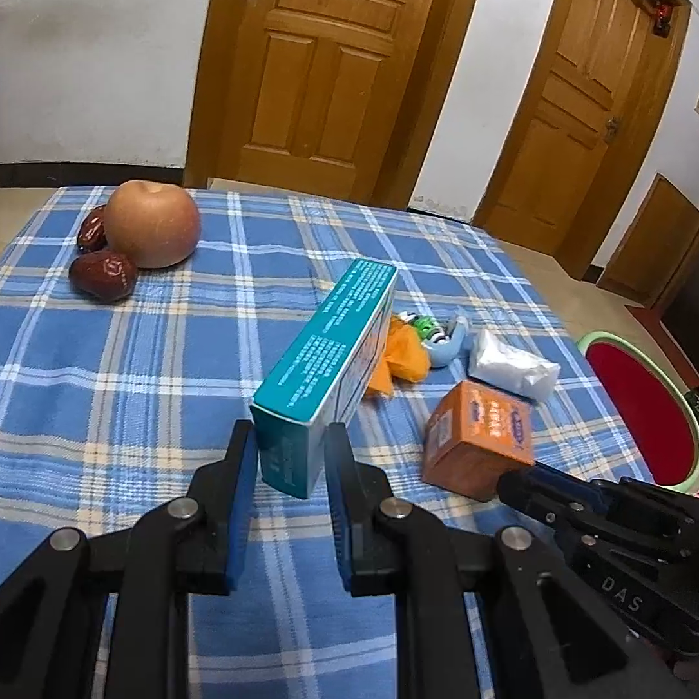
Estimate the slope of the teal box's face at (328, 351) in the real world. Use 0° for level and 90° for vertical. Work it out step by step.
Normal (right, down, forward): x=0.06, y=-0.73, z=-0.68
Up: x=0.29, y=-0.69, z=-0.67
Result: 13°.
